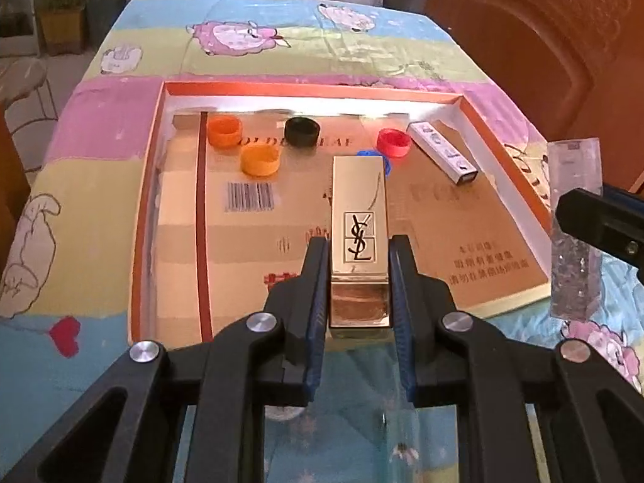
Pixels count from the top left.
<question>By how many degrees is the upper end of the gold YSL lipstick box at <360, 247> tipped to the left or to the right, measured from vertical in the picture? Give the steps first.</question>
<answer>Ends: upper <359, 156>; lower <361, 337>
Result: 1 degree left.</answer>
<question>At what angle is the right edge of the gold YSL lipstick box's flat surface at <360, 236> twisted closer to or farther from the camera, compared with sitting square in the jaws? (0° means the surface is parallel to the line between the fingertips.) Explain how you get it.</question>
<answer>Normal (right, down, forward): (-0.08, -0.35, -0.93)
Line between the fingertips: (1.00, 0.02, -0.09)
Result: 0 degrees.</answer>
